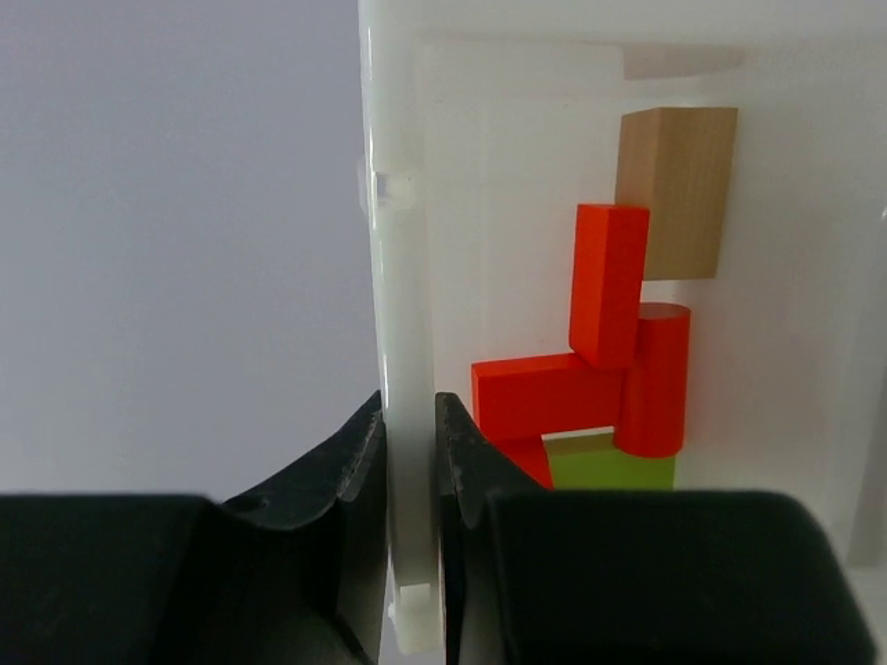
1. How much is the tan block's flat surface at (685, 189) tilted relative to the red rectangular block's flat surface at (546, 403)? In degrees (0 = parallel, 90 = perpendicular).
8 deg
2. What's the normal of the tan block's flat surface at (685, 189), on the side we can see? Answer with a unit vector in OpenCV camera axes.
x=-0.01, y=0.32, z=-0.95
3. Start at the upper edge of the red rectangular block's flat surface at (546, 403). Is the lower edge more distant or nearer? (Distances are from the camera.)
More distant
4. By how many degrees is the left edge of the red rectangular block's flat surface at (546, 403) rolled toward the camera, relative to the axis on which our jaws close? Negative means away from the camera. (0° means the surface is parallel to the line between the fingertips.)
5
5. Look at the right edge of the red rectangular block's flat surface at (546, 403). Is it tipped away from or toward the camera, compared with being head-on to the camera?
Away from the camera
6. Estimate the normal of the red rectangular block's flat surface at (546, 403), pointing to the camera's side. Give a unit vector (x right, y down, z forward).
x=0.09, y=0.24, z=-0.97
